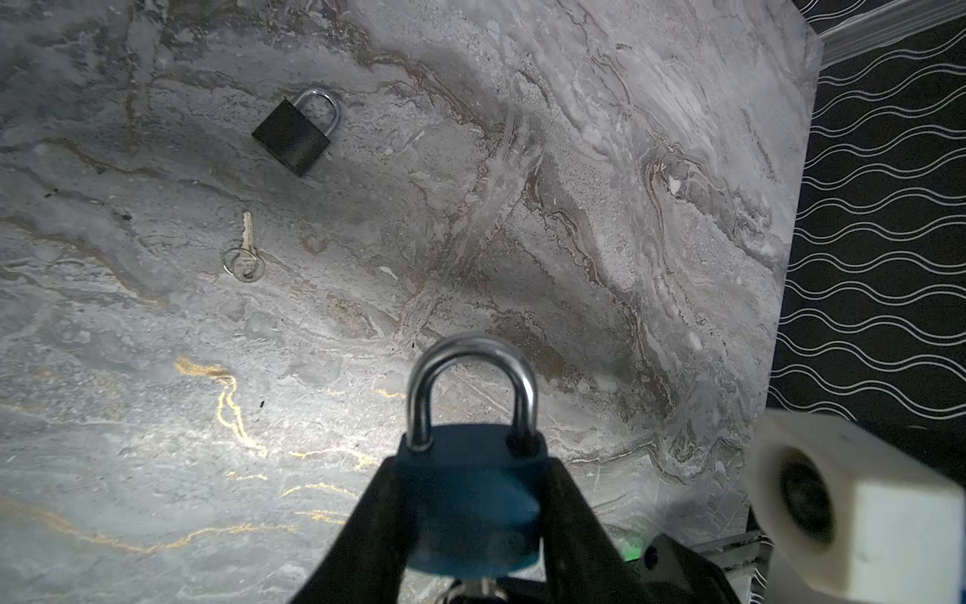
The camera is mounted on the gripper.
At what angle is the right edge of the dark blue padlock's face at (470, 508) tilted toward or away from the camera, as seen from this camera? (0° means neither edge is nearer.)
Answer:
1° away from the camera
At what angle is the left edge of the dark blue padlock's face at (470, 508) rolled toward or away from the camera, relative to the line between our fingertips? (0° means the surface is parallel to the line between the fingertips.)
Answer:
0°
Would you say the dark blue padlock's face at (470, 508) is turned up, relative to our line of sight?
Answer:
no
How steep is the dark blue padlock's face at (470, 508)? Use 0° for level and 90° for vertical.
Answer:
26°
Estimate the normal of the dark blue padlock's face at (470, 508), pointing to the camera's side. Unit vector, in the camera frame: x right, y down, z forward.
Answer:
[0.04, 0.09, -0.99]
